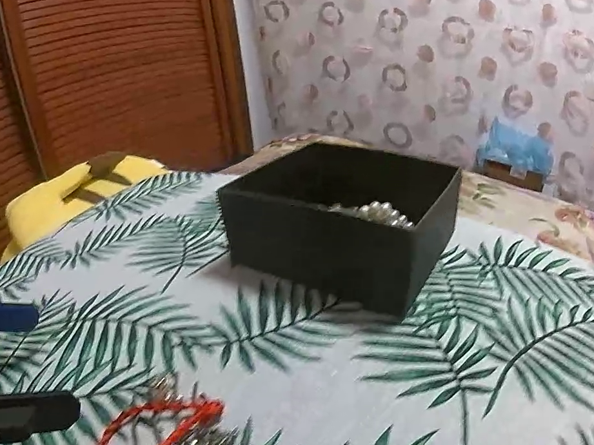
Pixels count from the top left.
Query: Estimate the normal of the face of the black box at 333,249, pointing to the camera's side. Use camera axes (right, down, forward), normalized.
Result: x=-0.52, y=0.42, z=-0.74
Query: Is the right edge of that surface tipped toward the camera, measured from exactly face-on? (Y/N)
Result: Y
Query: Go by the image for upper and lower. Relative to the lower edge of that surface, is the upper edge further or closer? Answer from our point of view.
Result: closer
